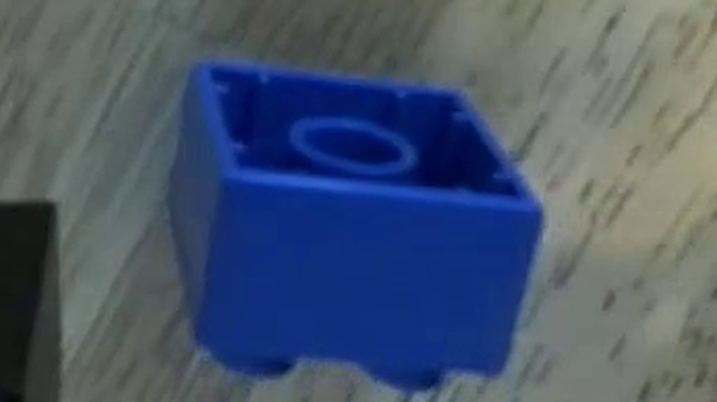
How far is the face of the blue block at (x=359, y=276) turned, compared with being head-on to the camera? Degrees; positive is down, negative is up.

27

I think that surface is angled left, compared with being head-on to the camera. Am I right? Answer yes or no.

No

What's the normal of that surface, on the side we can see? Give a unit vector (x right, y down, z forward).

(0.14, 0.41, -0.90)

